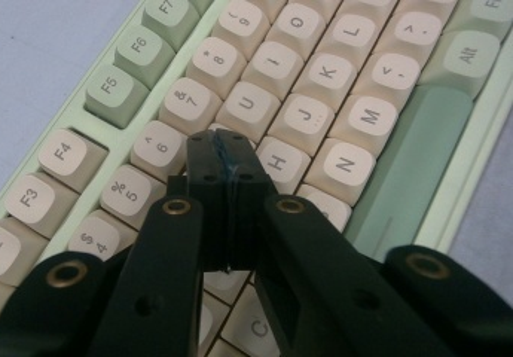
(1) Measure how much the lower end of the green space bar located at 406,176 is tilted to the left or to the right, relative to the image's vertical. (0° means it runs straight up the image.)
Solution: 25 degrees left.
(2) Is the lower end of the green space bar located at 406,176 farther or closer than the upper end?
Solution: Closer.
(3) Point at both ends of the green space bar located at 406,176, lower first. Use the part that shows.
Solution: 369,256 and 448,88
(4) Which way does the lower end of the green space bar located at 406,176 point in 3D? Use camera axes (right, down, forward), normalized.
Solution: [-0.48, 0.83, -0.28]
